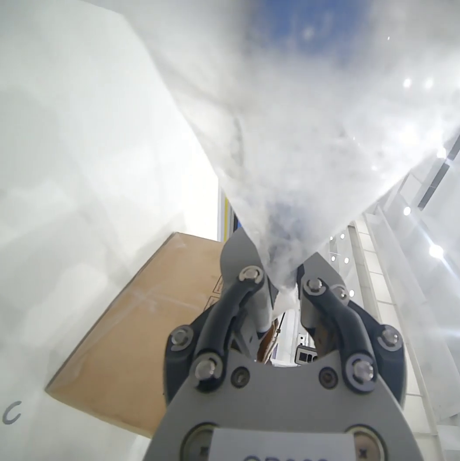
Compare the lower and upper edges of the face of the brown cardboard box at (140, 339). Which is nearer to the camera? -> lower
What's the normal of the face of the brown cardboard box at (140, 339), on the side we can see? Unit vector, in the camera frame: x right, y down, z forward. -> x=0.02, y=-0.76, z=-0.65
